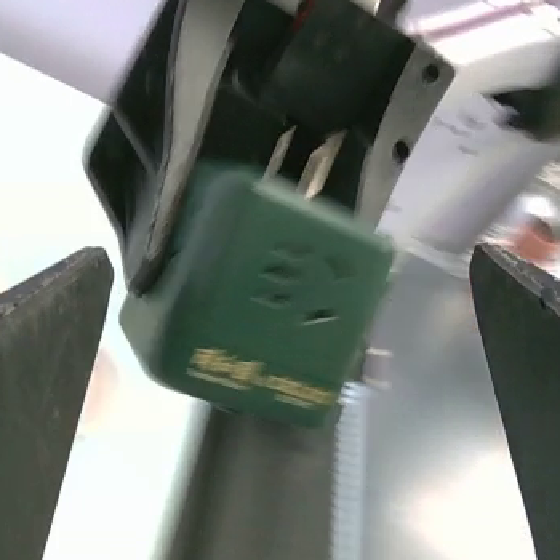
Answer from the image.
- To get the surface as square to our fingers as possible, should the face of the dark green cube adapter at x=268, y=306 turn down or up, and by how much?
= turn it 44° down
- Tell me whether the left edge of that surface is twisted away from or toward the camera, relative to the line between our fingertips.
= toward
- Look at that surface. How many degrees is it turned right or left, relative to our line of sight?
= 12° right
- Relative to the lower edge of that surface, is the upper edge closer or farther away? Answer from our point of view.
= closer
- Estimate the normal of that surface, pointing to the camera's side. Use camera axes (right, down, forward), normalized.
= (0.22, 0.26, -0.94)
